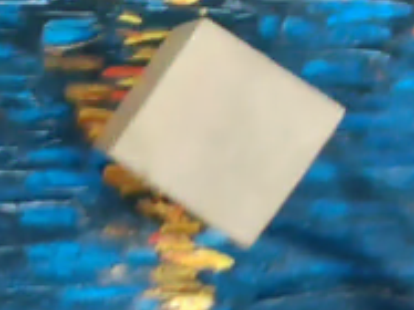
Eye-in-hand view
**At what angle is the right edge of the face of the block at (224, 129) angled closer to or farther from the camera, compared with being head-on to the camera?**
farther from the camera by 13°

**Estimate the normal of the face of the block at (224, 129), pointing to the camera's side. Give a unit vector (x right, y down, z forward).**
[0.22, 0.06, -0.97]

